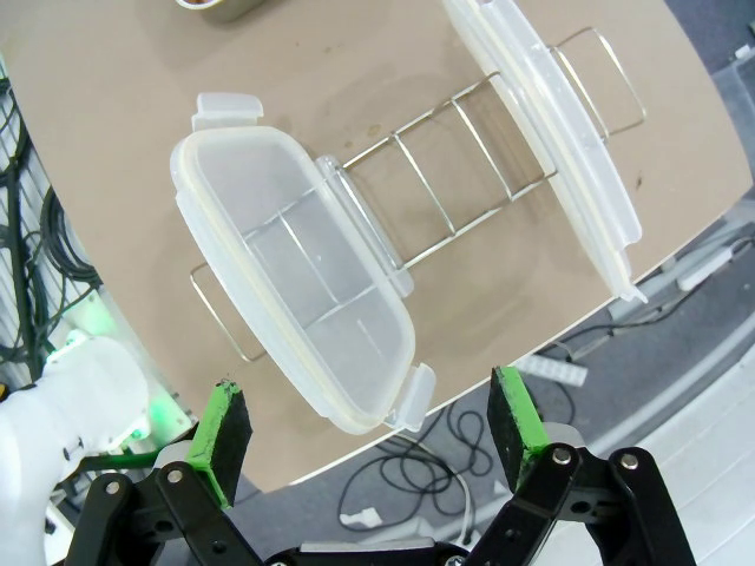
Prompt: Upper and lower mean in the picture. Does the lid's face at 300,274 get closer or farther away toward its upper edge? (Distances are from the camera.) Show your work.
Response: Normal (right, down, forward): [0.81, -0.46, -0.36]
Result: farther away

